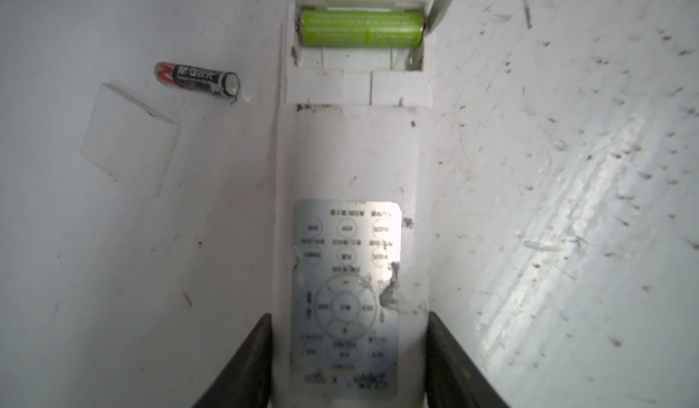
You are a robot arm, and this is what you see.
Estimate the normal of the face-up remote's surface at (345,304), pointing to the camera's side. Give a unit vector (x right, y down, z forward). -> (-0.03, 0.05, -1.00)
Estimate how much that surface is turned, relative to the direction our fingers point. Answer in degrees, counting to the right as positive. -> -3
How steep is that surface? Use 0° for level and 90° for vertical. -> 13°
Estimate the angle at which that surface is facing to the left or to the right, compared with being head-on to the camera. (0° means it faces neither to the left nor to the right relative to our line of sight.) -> 3° left
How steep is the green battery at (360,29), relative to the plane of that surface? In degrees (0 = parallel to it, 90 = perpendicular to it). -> 3°
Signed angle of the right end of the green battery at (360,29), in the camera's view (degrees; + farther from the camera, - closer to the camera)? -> -4
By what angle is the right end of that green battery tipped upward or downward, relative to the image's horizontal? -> 1° down
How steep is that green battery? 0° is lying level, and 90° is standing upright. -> 10°
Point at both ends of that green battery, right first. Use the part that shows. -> (423,30) and (298,28)
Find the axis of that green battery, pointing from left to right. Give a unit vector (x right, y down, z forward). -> (0.99, 0.07, -0.08)
